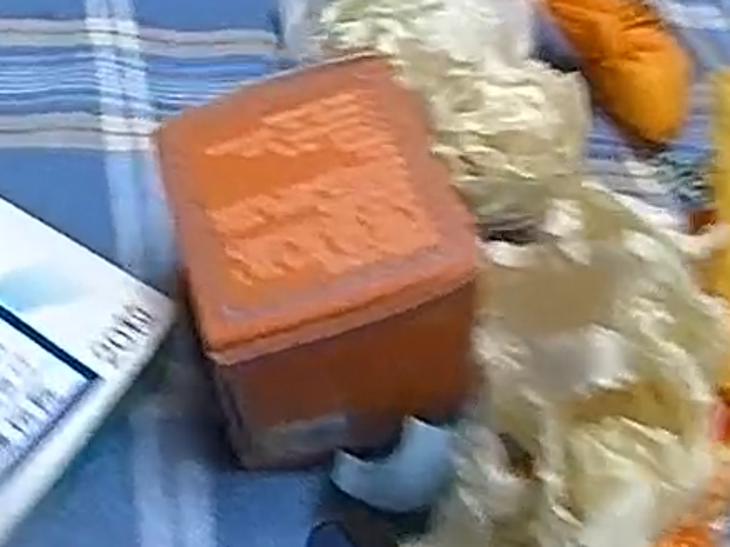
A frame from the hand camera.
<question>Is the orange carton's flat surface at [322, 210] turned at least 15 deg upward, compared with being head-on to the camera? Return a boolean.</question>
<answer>true</answer>
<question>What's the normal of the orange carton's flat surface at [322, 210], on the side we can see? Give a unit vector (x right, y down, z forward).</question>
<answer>[-0.04, -0.56, -0.83]</answer>
